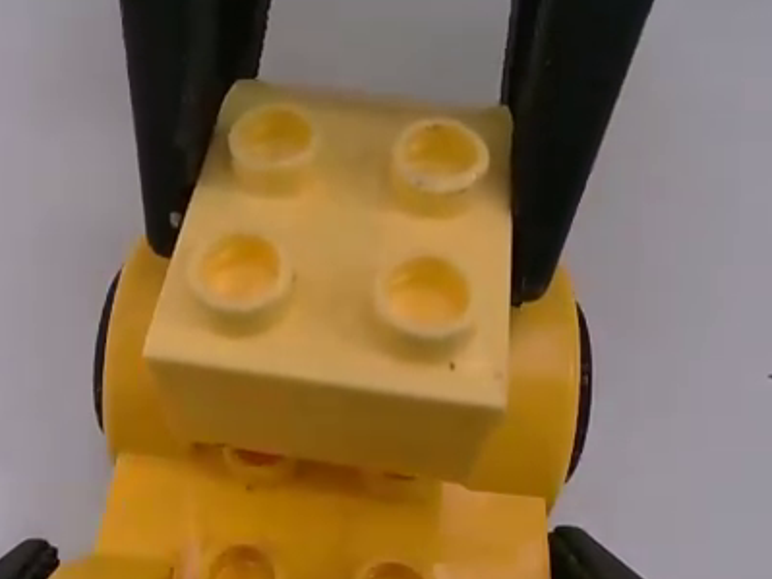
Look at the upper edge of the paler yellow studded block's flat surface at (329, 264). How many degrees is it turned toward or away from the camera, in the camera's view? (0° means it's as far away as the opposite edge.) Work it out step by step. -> Normal (right, down, forward): [0.09, -0.51, -0.86]
Result: away by 32°
